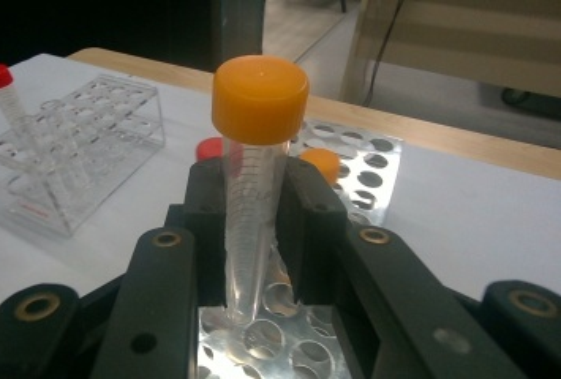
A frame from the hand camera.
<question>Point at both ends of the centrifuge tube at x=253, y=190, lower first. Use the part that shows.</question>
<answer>x=238, y=324 and x=267, y=56</answer>
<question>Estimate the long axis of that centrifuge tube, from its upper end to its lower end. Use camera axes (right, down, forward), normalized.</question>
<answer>x=-0.13, y=0.72, z=0.68</answer>
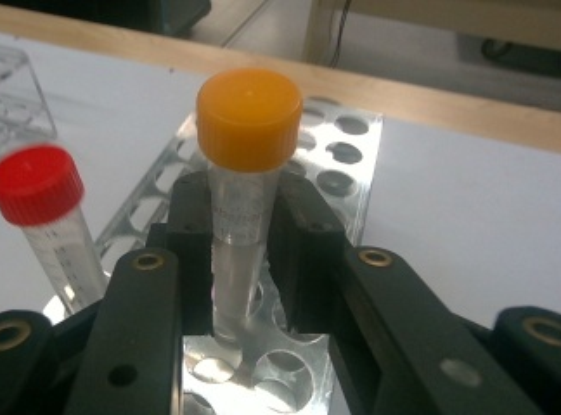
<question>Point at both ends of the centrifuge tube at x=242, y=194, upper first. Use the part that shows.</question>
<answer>x=251, y=69 and x=232, y=317</answer>
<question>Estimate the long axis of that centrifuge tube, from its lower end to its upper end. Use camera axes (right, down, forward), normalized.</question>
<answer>x=0.13, y=-0.60, z=-0.79</answer>
